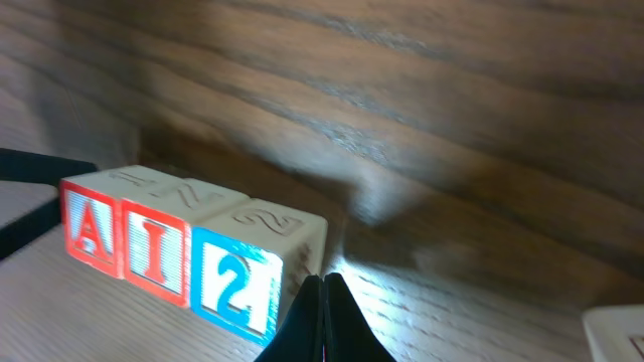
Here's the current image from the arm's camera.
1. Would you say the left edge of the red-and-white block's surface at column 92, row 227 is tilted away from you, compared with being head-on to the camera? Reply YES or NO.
YES
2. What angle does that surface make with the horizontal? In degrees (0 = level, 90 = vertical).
2 deg
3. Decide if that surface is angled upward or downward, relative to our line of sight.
down
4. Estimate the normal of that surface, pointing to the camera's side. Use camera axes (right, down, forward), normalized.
[-0.40, 0.17, -0.90]
